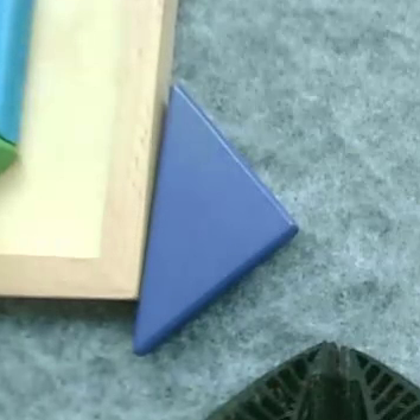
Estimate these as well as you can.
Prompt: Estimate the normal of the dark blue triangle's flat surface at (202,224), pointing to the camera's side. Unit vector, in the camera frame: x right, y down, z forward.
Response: x=-0.28, y=-0.23, z=-0.93

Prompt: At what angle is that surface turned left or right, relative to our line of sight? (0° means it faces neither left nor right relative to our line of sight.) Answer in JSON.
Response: {"direction": "left", "degrees": 17}

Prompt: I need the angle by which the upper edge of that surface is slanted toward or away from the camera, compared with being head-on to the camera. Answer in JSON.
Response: {"direction": "away", "degrees": 12}

